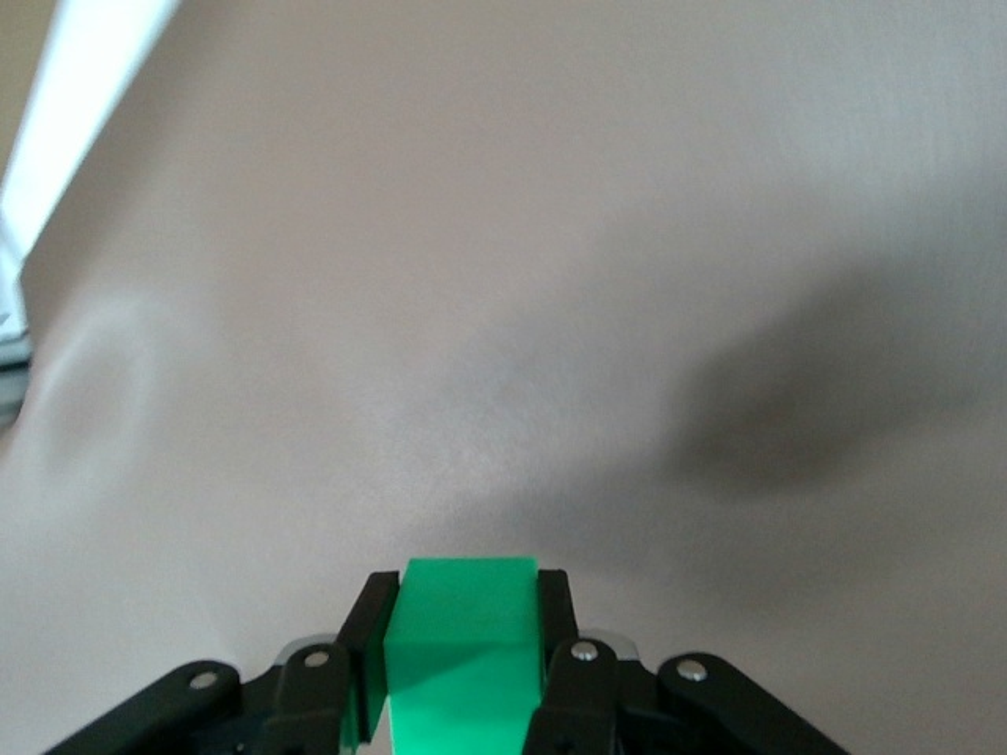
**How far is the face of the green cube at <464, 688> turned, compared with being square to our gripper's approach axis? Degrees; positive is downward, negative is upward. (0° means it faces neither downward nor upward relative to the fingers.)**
4

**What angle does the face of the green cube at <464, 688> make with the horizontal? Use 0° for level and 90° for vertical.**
26°

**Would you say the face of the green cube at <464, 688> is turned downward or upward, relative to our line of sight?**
downward

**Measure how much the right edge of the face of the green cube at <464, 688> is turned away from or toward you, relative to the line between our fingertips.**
4° toward me

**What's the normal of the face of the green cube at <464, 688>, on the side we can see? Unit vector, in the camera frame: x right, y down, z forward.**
x=-0.06, y=0.18, z=-0.98

